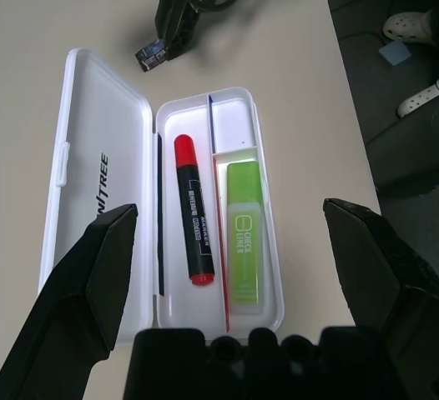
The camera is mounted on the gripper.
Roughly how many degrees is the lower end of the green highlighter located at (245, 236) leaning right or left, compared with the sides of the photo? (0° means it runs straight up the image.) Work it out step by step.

Ends: lower (248, 313); upper (241, 161)
Result: 2 degrees right

